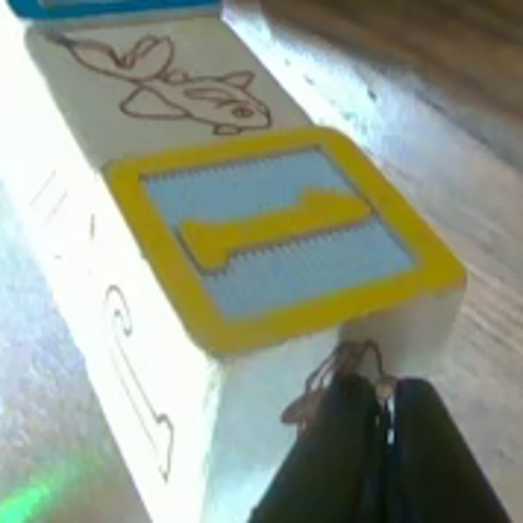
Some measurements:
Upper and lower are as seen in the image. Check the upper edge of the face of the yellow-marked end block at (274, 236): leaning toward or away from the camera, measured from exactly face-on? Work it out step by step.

Normal (right, down, forward): (0.10, -0.71, -0.70)
Result: Away

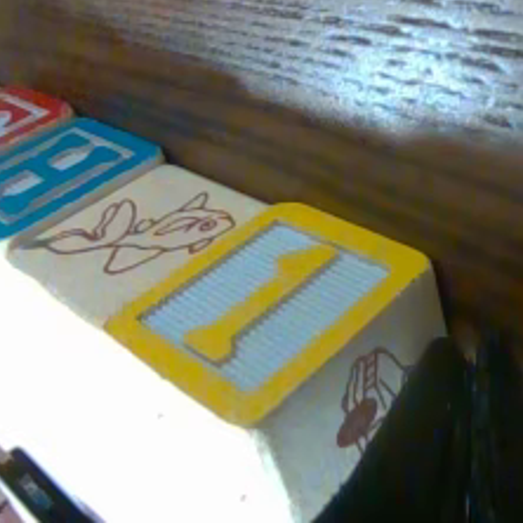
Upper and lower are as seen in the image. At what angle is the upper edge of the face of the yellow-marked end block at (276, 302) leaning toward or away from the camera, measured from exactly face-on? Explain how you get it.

Normal (right, down, forward): (-0.27, -0.76, -0.59)
Result: 49° away

